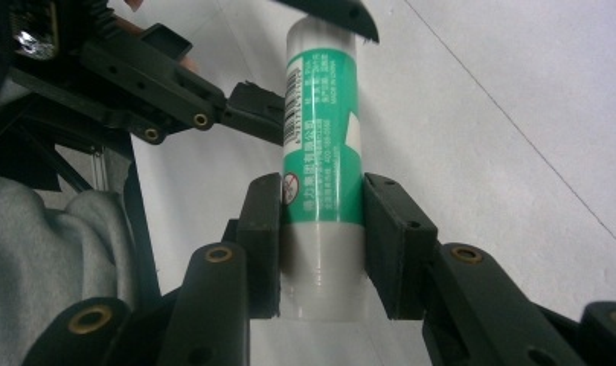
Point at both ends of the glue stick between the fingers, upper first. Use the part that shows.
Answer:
column 317, row 16 and column 327, row 320
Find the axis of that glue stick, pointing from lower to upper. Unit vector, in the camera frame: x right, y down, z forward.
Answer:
(-0.03, -1.00, 0.08)
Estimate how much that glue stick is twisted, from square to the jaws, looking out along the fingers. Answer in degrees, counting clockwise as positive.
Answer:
-2
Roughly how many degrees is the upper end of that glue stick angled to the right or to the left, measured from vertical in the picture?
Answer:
left by 2 degrees
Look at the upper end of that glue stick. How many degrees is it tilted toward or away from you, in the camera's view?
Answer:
away by 8 degrees
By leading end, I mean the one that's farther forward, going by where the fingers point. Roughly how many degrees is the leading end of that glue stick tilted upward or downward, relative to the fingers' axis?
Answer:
up by 67 degrees
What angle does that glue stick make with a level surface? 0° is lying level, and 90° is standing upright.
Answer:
10 degrees
